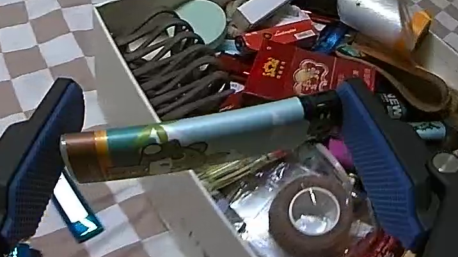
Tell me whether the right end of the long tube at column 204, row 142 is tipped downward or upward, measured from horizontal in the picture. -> upward
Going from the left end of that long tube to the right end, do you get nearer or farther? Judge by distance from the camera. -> farther
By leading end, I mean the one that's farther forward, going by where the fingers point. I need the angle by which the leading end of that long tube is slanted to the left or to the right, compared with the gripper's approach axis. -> 75° to the right
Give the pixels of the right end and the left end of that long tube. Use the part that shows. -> column 343, row 109 and column 62, row 161
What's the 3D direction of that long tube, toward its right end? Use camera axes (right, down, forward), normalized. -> [0.95, -0.19, 0.25]
